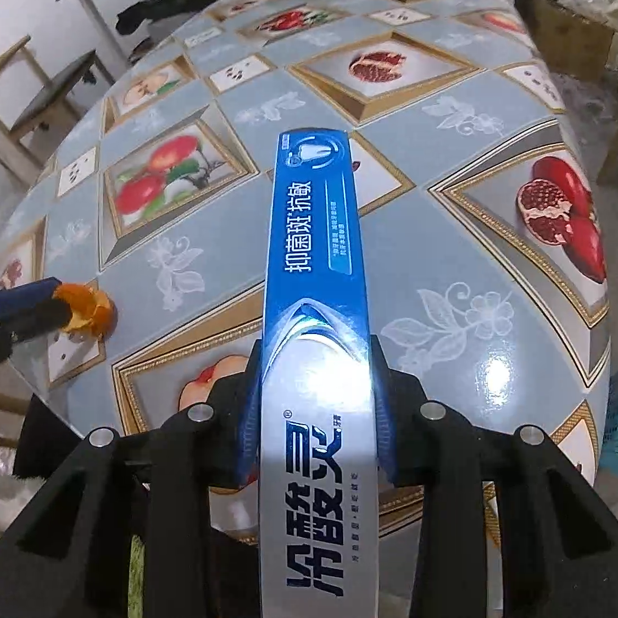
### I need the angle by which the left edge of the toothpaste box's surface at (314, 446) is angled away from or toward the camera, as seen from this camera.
Away by 2 degrees.

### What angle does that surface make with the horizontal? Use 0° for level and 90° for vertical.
13 degrees.

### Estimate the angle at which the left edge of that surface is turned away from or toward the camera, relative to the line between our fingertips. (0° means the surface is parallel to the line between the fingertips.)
Away by 2 degrees.

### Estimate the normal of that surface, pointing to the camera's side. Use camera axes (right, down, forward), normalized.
(-0.04, -0.49, -0.87)

